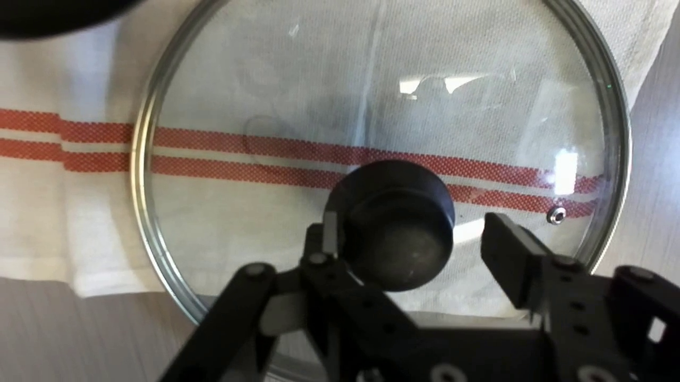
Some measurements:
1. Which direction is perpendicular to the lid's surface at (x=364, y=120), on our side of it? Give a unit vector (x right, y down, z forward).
x=0.04, y=0.31, z=-0.95
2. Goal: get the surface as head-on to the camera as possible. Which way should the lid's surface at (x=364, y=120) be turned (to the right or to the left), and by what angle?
turn it to the left by 6°
